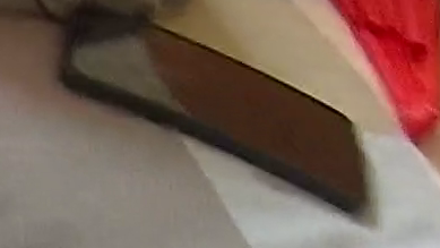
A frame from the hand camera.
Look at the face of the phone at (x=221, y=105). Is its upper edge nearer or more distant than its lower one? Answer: more distant
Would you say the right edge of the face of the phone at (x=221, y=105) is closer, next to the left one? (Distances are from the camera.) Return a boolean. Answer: false
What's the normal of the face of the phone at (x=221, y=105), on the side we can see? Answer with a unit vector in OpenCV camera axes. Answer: [0.44, -0.71, -0.55]
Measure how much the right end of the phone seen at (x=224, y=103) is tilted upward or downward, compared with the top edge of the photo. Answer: down by 26°
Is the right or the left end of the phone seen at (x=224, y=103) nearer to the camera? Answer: left
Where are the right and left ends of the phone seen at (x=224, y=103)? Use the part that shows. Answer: (x=375, y=187) and (x=65, y=35)
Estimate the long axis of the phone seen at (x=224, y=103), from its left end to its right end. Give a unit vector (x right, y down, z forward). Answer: [0.89, 0.41, 0.19]
